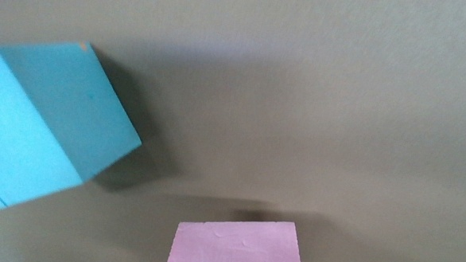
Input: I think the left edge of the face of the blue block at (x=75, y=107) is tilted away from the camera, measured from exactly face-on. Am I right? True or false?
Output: false
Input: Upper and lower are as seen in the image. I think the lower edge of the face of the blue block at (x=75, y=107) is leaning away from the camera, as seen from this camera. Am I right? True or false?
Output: false
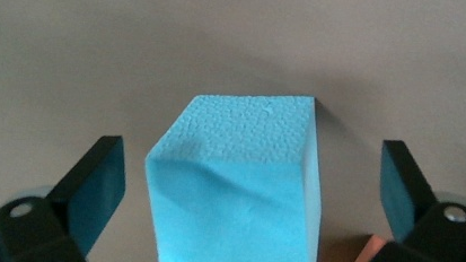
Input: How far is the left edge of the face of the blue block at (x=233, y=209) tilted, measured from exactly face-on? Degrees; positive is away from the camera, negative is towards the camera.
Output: 17
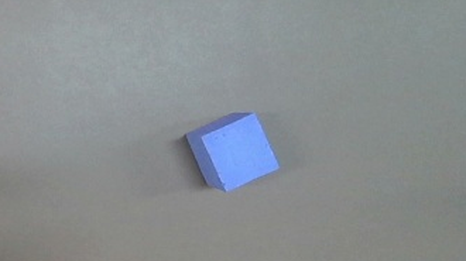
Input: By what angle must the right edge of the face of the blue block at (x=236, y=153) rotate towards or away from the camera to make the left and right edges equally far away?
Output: turn it towards the camera by 18°
